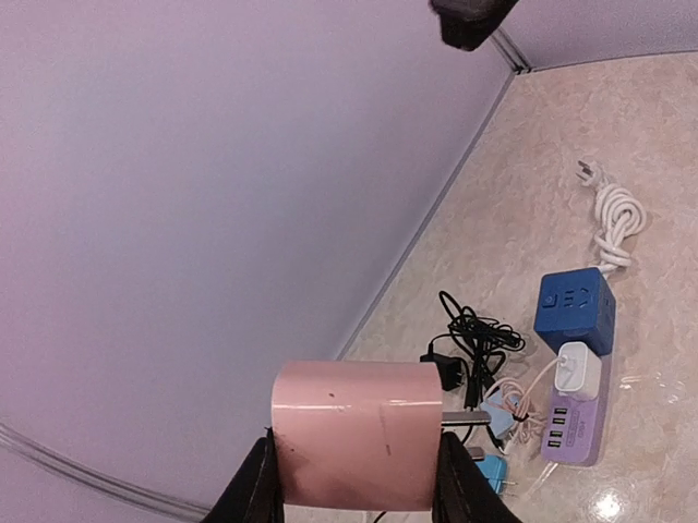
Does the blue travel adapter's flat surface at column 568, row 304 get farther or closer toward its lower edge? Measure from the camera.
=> closer
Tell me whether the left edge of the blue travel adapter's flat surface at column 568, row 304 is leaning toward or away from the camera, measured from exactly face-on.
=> away from the camera
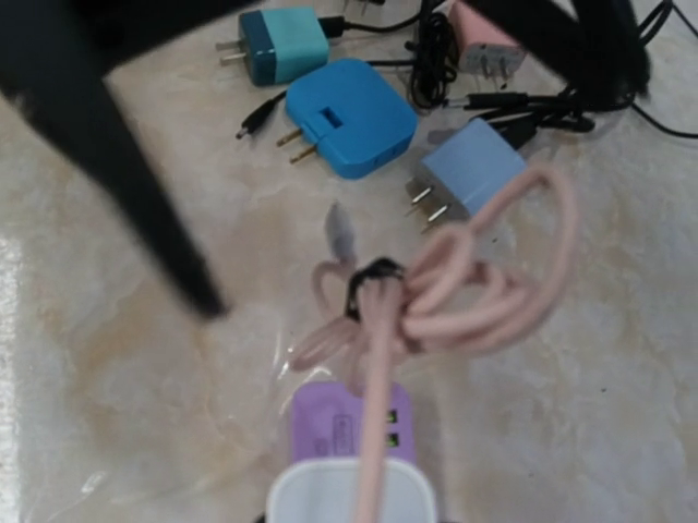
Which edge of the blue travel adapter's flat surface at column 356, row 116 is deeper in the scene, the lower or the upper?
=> the upper edge
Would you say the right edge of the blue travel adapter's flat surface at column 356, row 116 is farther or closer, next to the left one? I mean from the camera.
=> farther
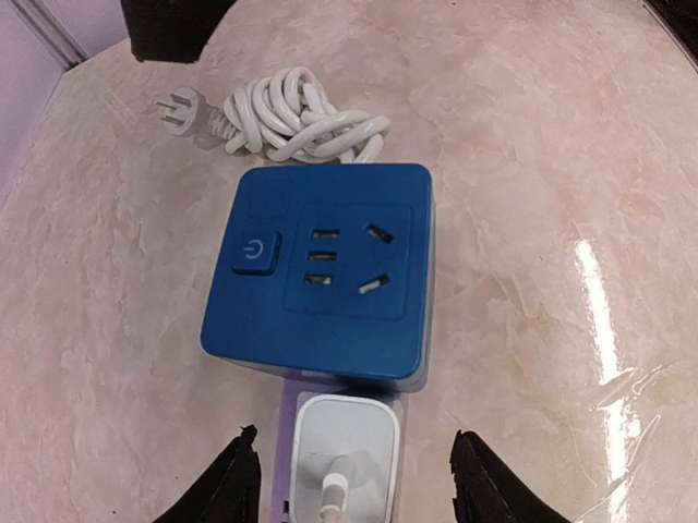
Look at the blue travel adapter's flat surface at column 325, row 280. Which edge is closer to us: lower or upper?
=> the lower edge
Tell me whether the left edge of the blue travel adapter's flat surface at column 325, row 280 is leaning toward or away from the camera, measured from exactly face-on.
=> away from the camera
